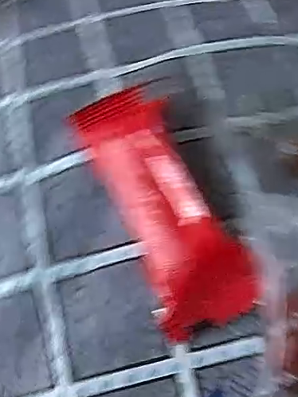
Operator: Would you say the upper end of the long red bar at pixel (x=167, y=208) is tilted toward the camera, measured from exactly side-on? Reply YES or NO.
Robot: NO
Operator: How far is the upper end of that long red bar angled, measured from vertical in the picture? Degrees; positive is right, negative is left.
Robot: -28
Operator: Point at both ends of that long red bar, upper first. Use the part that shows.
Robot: (x=104, y=96) and (x=226, y=323)
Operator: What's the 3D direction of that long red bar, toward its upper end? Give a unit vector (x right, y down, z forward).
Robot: x=-0.42, y=-0.82, z=0.39
